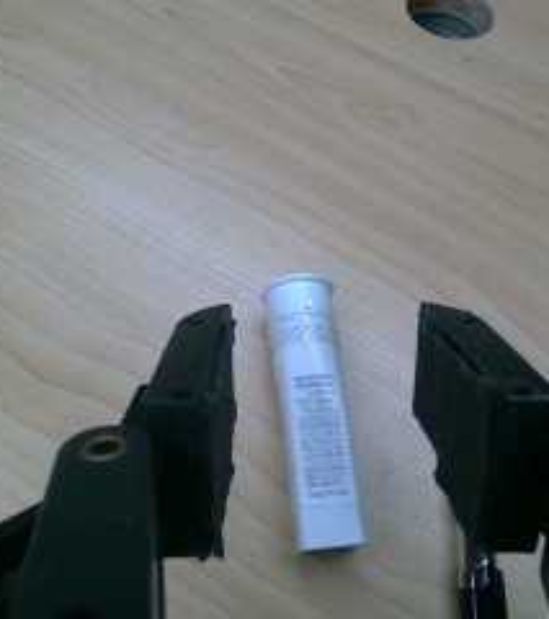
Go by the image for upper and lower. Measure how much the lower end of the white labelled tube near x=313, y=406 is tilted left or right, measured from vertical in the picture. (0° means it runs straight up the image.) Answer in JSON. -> {"direction": "right", "degrees": 8}
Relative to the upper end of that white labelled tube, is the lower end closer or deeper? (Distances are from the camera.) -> Closer
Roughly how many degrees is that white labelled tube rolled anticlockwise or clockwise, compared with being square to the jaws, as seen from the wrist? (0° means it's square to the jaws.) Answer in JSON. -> {"direction": "anticlockwise", "degrees": 8}
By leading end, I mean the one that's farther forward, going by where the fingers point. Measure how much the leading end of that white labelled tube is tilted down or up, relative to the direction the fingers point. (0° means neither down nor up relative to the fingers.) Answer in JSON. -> {"direction": "up", "degrees": 47}
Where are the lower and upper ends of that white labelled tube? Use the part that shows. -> x=332, y=550 and x=295, y=274
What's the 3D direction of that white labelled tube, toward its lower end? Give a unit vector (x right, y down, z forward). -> (0.10, 0.90, -0.42)
